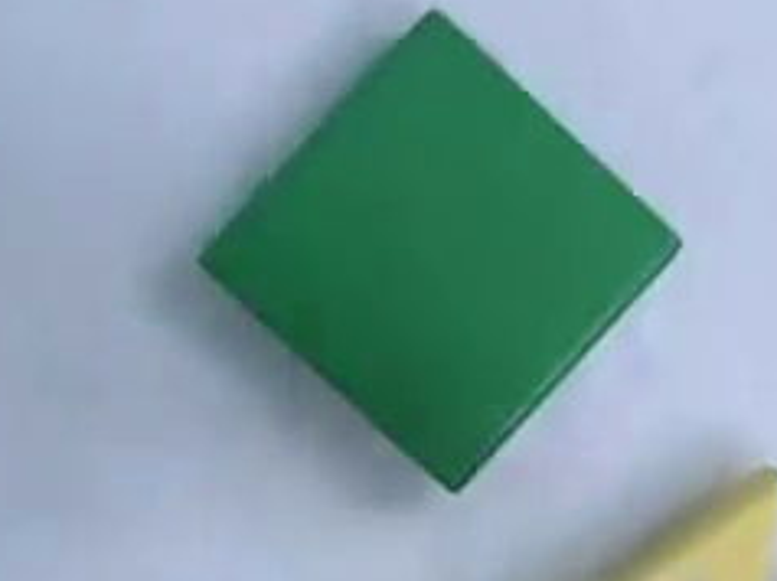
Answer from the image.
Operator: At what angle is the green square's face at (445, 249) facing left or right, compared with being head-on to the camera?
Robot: 0 degrees
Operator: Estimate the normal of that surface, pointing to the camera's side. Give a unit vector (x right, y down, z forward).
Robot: (-0.04, 0.01, -1.00)
